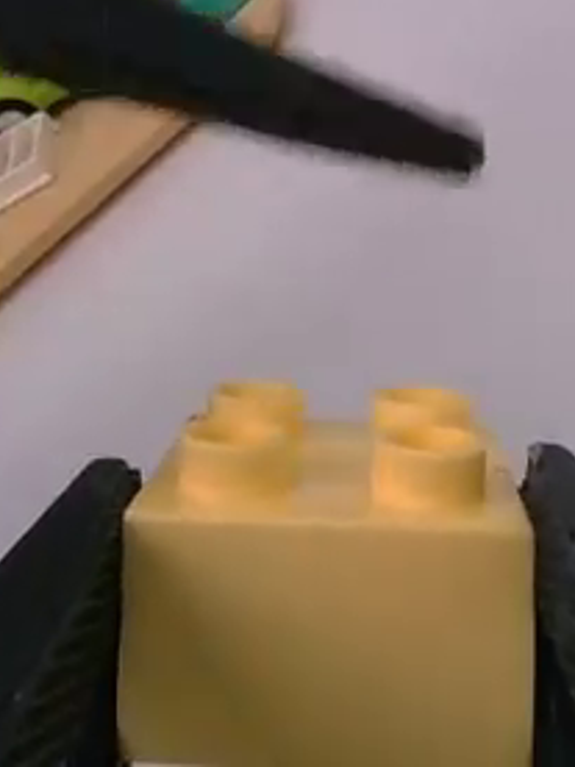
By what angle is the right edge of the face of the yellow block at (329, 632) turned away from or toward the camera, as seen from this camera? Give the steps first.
Normal (right, down, forward): [-0.06, 0.25, -0.96]
Result: Toward by 2°.

